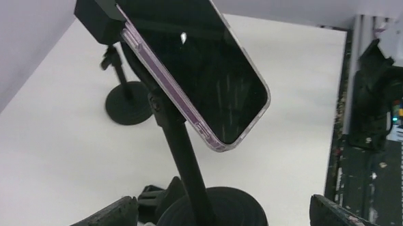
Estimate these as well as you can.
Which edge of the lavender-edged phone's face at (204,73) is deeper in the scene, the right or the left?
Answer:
the right edge
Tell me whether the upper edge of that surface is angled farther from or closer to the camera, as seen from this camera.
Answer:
farther from the camera
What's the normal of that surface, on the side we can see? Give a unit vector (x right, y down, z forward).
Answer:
x=0.55, y=-0.23, z=-0.80
